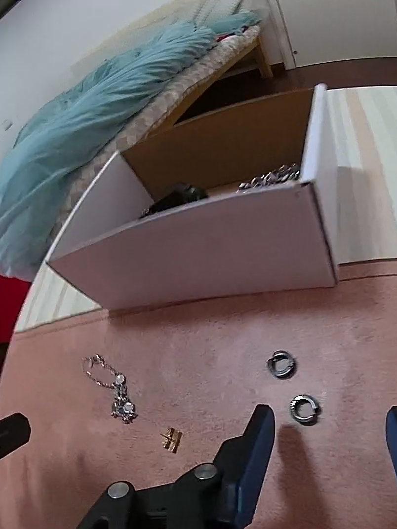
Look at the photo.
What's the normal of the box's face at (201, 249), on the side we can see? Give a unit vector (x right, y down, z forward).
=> x=-0.23, y=0.80, z=-0.56
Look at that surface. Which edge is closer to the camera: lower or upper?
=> upper
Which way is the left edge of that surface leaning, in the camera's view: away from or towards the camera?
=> away
